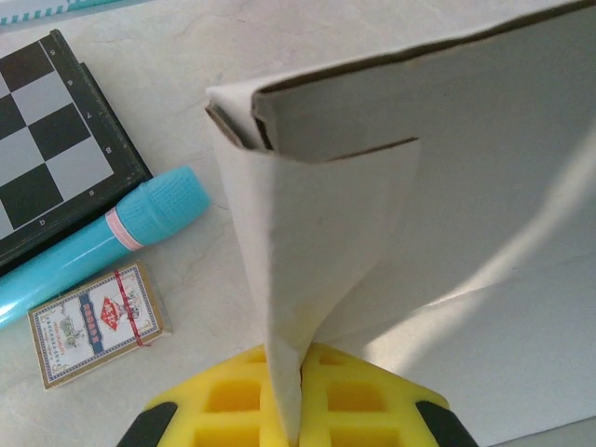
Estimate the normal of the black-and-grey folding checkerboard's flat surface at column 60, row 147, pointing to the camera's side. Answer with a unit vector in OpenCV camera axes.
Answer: x=-0.04, y=-0.33, z=-0.94
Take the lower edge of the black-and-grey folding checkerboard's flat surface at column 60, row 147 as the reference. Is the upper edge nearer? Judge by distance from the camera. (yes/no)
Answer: No
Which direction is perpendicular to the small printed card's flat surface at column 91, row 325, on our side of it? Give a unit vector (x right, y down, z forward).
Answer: x=-0.04, y=-0.32, z=-0.95
